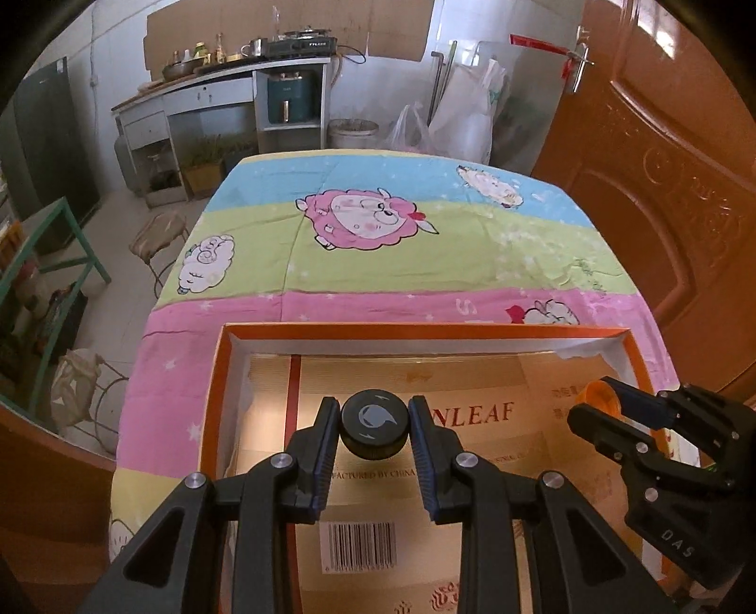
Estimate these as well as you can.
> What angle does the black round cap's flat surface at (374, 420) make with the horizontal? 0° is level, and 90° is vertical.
6 deg
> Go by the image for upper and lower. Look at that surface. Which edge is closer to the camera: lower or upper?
The lower edge
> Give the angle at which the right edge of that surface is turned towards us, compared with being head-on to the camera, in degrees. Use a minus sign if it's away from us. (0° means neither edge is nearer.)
-1
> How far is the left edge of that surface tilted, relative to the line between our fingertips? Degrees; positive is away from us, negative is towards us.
0
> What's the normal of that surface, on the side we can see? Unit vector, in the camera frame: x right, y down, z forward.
(0.03, -0.70, -0.72)
